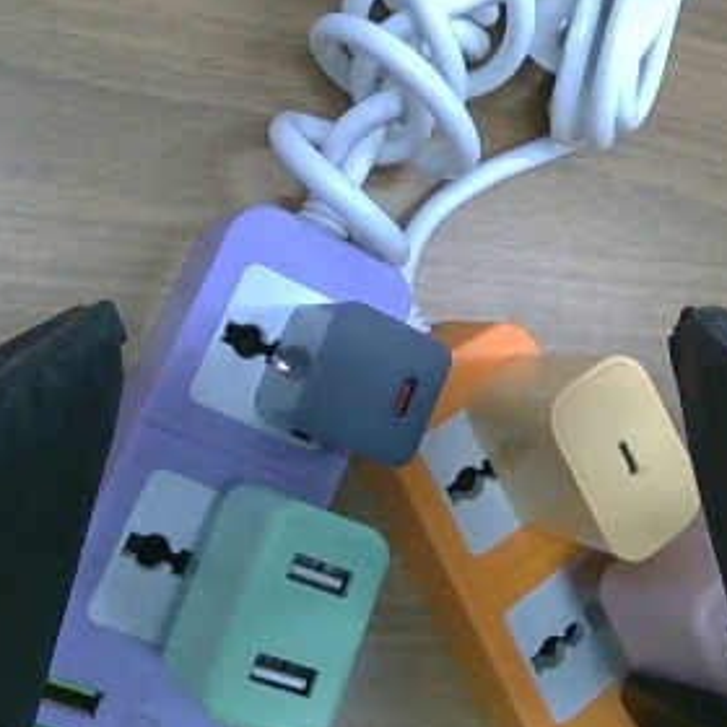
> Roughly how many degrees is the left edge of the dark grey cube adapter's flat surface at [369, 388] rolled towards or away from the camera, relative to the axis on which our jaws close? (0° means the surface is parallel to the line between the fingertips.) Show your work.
Normal (right, down, forward): x=0.33, y=0.31, z=-0.89
Line between the fingertips: x=1.00, y=0.00, z=-0.08
Result: towards the camera by 23 degrees
